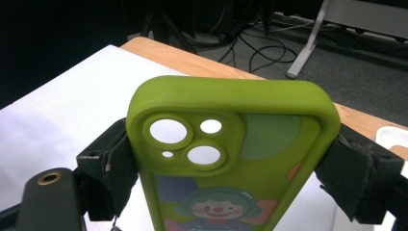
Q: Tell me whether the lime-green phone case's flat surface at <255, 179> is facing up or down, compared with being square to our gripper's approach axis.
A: Down
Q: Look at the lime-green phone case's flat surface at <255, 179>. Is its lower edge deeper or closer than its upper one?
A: Deeper
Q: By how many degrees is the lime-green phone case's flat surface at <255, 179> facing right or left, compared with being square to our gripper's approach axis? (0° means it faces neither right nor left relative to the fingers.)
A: 0°
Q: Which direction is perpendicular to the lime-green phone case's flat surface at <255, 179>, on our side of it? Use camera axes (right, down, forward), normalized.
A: [0.00, 0.61, -0.79]
